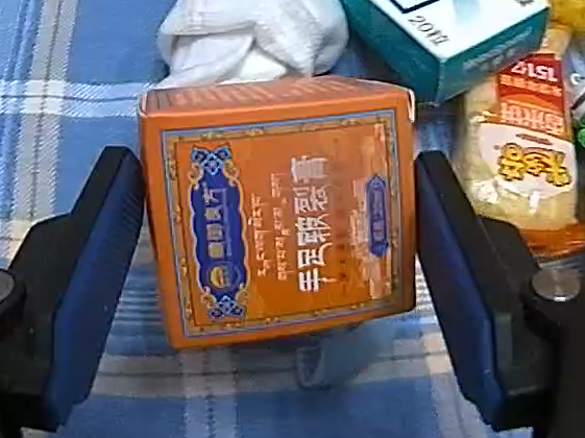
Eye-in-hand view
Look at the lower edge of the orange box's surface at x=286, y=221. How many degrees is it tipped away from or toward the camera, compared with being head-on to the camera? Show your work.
Normal (right, down, forward): (0.19, 0.24, -0.95)
Result: 14 degrees away
